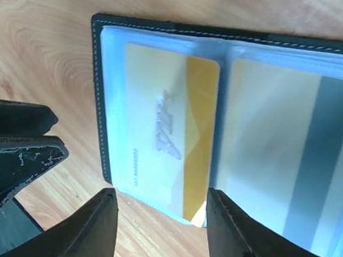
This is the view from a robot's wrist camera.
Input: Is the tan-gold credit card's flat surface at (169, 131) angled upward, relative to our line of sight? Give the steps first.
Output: Normal (right, down, forward): [-0.60, 0.29, -0.74]
Result: no
